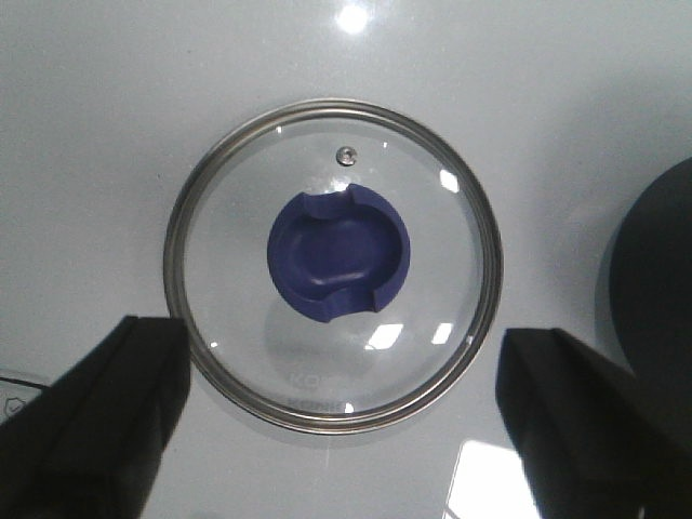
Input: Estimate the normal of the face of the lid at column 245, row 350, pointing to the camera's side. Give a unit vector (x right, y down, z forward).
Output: (0.06, -0.07, -1.00)
